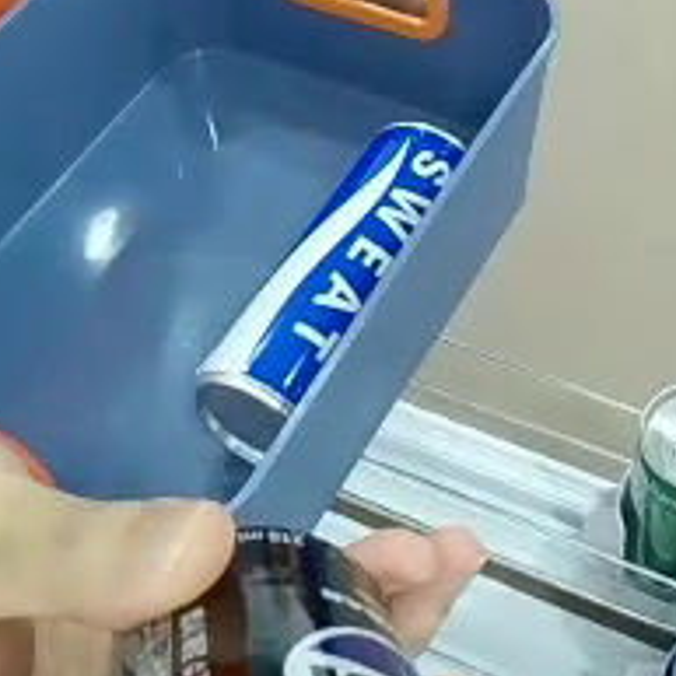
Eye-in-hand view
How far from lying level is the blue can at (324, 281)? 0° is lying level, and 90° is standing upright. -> 4 deg.
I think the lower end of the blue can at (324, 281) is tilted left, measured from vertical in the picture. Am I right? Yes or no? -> Yes.
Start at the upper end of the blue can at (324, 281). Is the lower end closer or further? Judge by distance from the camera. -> Closer.
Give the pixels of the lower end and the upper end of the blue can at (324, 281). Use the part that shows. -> (214, 438) and (435, 124)
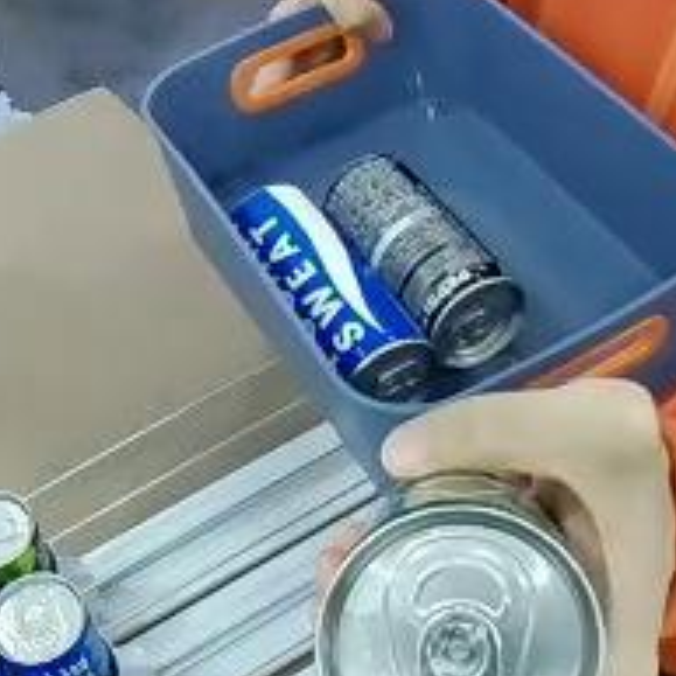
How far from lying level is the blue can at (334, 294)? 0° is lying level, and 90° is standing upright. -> 3 deg.
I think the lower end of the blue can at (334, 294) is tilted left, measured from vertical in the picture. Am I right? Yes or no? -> No.
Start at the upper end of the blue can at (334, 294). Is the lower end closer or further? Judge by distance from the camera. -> Closer.
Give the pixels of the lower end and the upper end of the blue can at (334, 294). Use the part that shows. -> (415, 397) and (253, 191)
